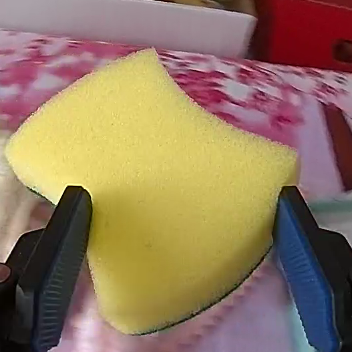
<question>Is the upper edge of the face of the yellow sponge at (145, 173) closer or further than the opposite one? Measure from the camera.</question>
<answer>further</answer>
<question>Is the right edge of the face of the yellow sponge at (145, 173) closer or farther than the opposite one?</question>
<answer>closer</answer>
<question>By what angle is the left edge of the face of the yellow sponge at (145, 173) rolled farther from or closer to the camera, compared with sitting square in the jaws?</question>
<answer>12 deg farther</answer>
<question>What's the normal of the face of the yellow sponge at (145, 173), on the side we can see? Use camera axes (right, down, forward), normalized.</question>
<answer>x=-0.19, y=-0.52, z=-0.83</answer>
